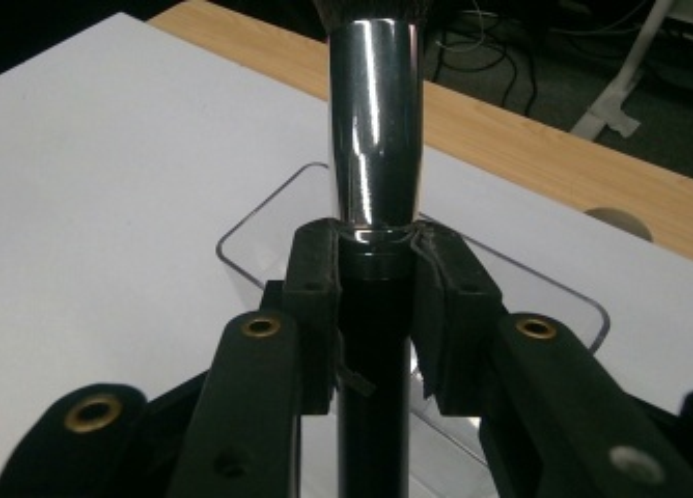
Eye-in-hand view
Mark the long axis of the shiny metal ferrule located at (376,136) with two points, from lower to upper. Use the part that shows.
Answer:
(376,241) and (375,20)
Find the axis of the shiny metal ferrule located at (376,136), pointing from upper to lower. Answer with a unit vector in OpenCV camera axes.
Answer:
(0.01, 0.99, 0.17)
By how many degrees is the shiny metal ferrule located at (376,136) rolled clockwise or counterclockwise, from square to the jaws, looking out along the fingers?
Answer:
Counterclockwise by 1 degree
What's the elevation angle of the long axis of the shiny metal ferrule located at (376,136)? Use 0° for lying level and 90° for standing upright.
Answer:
46 degrees
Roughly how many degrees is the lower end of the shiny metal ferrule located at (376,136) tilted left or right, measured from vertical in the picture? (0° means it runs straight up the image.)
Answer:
0 degrees
